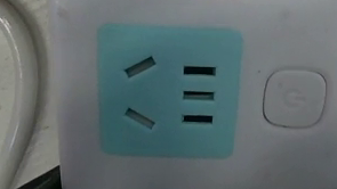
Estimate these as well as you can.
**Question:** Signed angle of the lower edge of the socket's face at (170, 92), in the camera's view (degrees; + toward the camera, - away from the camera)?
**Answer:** -18

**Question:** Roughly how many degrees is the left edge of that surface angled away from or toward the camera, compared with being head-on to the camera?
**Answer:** 5° away

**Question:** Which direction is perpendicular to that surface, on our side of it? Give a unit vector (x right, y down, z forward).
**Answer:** [-0.08, 0.32, -0.94]

